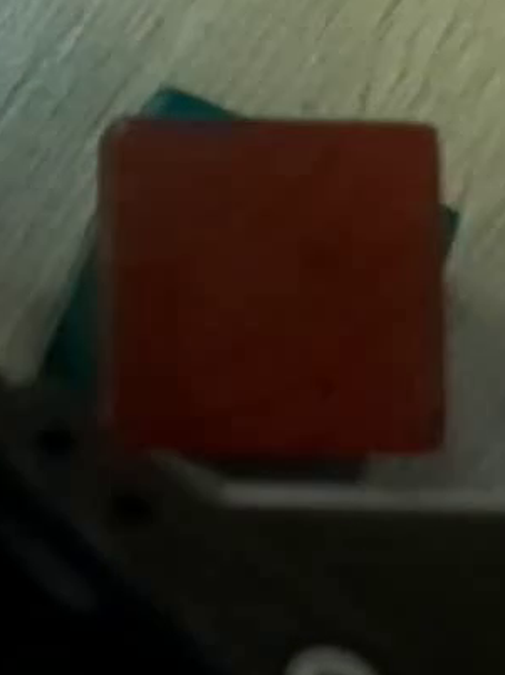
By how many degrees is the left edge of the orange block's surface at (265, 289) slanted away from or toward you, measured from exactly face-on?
toward by 10°

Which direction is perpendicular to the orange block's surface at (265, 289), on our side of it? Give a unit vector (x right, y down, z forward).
[0.17, 0.03, -0.99]

